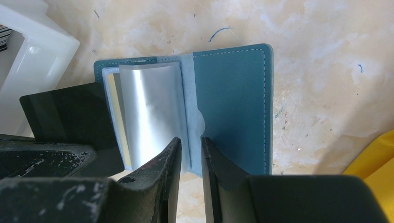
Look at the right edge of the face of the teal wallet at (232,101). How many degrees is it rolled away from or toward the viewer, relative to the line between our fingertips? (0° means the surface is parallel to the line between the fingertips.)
Toward the viewer by 48 deg
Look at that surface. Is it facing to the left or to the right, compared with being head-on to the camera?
To the left
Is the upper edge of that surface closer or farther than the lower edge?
Closer
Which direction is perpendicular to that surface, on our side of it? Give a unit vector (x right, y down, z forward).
[-0.73, 0.22, -0.64]
